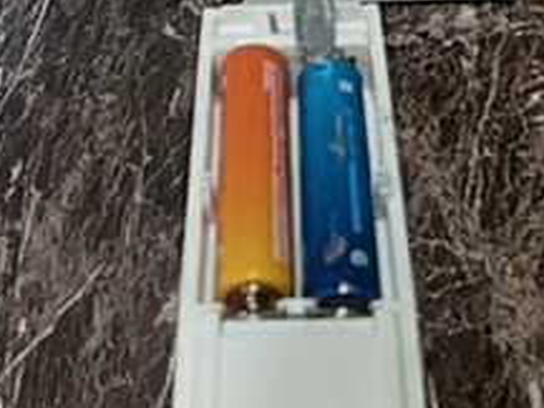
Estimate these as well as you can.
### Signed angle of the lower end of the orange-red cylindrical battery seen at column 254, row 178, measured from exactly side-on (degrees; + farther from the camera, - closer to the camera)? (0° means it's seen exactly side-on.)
-40

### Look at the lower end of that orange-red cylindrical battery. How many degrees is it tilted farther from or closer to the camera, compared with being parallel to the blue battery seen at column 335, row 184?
0°.

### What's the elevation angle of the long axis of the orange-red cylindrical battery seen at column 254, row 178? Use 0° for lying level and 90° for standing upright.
6°.

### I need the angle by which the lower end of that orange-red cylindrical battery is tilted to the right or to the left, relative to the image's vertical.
2° to the left.

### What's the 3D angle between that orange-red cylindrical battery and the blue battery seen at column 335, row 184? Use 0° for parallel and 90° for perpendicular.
1°.

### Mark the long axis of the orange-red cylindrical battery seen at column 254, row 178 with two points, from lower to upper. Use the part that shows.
column 250, row 311 and column 260, row 46

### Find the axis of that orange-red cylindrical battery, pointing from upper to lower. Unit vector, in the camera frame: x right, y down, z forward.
x=-0.02, y=0.79, z=-0.61

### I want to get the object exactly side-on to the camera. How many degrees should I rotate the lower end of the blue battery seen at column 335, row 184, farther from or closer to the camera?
Turn it 40° farther from the camera.

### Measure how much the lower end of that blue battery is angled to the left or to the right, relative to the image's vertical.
4° to the right.

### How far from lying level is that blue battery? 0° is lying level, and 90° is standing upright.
6°.

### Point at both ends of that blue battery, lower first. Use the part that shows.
column 342, row 309 and column 327, row 59

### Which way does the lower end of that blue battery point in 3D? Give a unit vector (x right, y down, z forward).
x=0.00, y=0.79, z=-0.61

